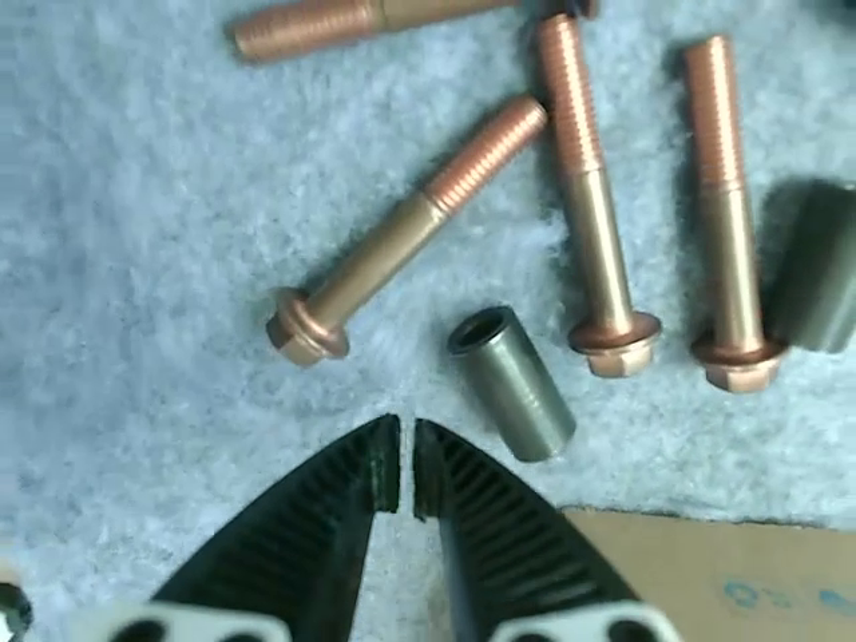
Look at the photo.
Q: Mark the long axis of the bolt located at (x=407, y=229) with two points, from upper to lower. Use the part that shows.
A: (x=536, y=100) and (x=282, y=353)
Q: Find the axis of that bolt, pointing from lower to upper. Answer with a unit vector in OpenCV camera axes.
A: x=0.71, y=-0.67, z=-0.20
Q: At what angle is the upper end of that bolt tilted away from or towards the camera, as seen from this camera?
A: 8° towards the camera
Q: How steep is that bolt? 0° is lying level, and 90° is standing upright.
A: 5°
